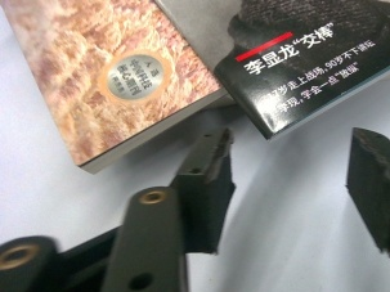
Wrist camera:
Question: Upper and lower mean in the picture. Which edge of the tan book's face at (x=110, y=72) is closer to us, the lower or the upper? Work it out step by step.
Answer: Normal (right, down, forward): (-0.22, -0.42, -0.88)
Result: lower

